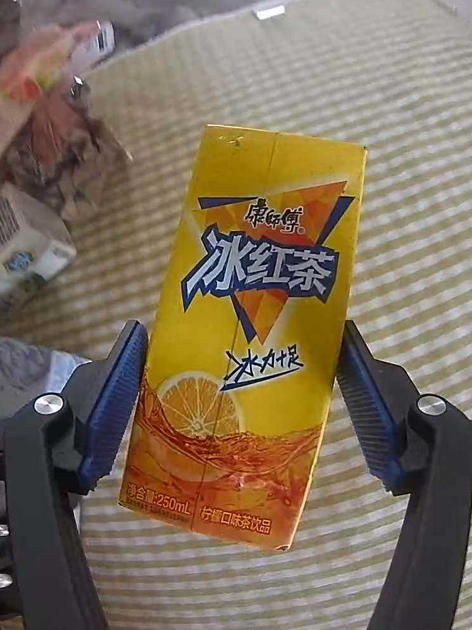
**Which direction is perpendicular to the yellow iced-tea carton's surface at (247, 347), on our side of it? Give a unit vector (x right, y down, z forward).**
x=-0.15, y=-0.15, z=-0.98

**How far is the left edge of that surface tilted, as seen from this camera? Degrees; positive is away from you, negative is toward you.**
7

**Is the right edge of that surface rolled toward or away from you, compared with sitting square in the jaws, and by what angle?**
8° toward.

